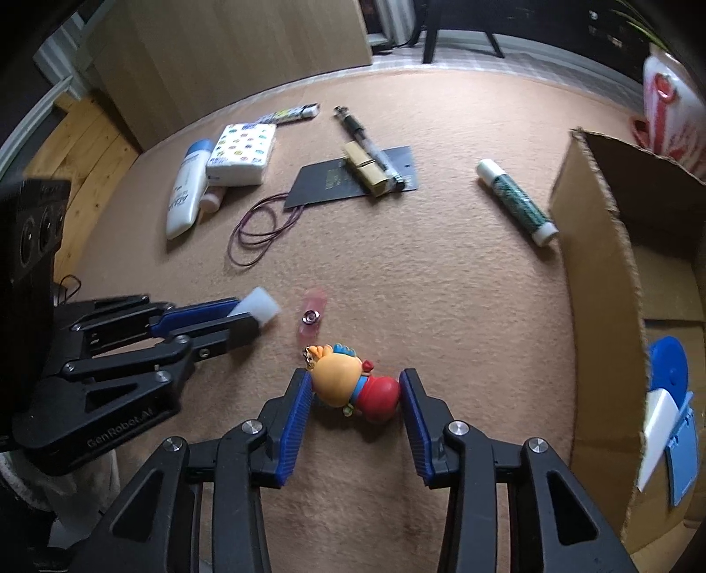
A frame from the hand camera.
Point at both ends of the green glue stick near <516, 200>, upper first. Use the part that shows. <479, 162> and <550, 241>
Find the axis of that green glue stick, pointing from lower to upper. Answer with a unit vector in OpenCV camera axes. (-0.36, -0.81, 0.47)
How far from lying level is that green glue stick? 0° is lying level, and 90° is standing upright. 0 degrees
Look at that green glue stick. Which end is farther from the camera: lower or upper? upper
